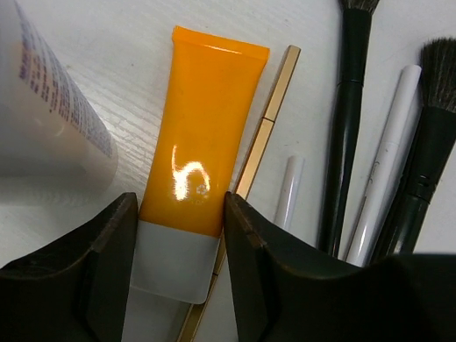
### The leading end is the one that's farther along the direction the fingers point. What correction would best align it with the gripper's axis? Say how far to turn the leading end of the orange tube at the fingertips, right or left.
turn it left by 16 degrees

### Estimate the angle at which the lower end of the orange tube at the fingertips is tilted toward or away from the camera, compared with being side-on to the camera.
toward by 4 degrees

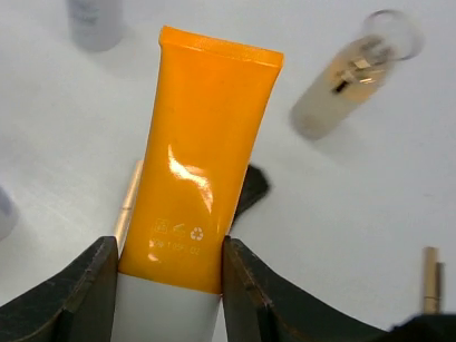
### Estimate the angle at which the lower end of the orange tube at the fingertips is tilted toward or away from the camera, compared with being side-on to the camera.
toward by 1 degree

